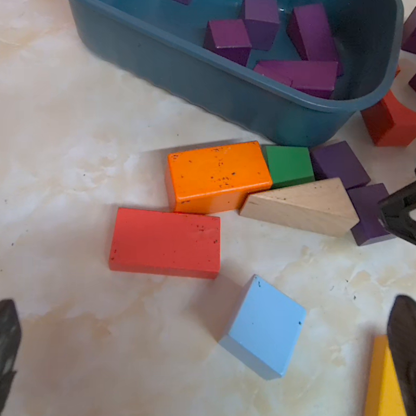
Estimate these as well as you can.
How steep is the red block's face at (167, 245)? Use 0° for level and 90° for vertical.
4°
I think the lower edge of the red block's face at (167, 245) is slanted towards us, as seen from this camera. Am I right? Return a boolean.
true
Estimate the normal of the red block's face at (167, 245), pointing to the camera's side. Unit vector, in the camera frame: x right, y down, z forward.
[0.14, -0.32, -0.94]
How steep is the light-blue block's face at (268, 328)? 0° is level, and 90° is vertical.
2°
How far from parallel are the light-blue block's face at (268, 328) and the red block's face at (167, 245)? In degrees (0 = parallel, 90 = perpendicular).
3°
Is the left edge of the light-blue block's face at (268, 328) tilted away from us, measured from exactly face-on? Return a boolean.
false
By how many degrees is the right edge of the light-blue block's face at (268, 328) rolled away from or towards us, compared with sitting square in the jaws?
6° away from us
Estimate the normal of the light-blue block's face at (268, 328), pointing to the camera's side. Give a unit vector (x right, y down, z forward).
[0.12, -0.37, -0.92]
